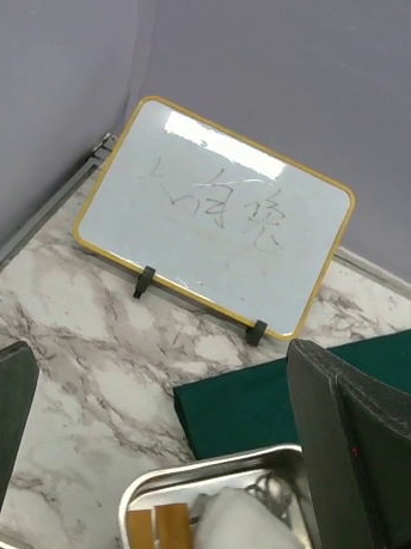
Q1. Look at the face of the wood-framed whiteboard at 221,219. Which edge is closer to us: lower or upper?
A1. the lower edge

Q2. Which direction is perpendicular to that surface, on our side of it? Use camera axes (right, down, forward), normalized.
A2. [0.12, -0.17, -0.98]

